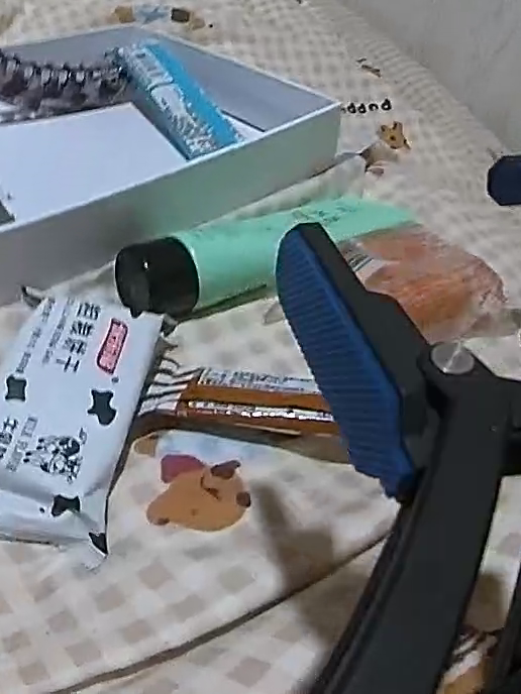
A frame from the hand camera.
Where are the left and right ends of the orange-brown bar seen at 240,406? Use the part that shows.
140,392 and 340,416
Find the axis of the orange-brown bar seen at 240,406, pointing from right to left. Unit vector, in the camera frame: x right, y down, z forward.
[-0.99, -0.12, 0.08]
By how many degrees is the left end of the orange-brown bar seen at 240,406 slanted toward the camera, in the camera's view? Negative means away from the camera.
-6
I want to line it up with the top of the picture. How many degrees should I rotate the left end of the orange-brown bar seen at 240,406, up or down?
turn it down by 7 degrees
